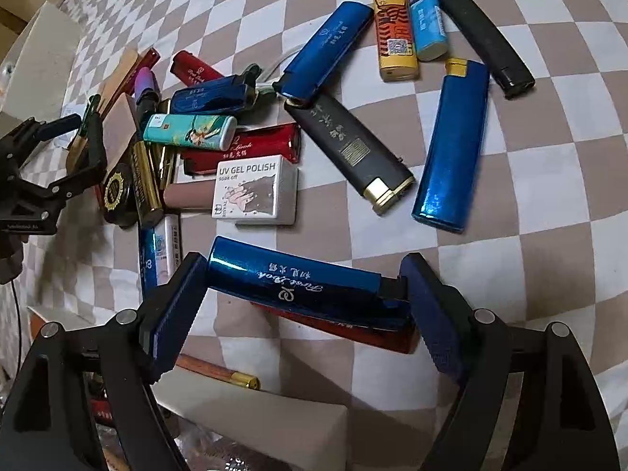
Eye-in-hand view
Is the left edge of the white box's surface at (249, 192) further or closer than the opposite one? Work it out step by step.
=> Normal (right, down, forward): x=-0.36, y=-0.07, z=-0.93
Result: further
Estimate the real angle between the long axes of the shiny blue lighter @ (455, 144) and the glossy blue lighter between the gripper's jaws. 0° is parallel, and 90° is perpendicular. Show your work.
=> Ends: upper (467, 60); lower (436, 227)
Axis, lower to upper (right, down, forward): x=0.31, y=-0.95, z=-0.05
Other ends: right (412, 308); left (208, 259)
Other axis, left to right: x=0.97, y=0.22, z=-0.10
Result: 84 degrees
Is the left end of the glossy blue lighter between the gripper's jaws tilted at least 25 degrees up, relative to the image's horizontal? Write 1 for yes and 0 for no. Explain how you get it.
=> Ends: left (208, 259); right (412, 308)
Result: 0
